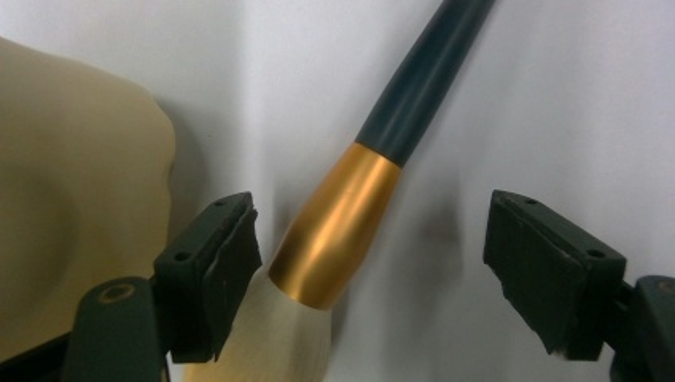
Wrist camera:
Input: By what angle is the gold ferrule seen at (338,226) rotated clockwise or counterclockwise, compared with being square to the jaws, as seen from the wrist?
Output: 32° CW
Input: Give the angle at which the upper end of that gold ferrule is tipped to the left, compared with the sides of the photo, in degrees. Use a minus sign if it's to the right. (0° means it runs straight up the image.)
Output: -30
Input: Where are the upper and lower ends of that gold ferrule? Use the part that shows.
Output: (379,155) and (295,299)
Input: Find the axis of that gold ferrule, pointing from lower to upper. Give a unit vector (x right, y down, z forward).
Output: (0.51, -0.86, 0.08)
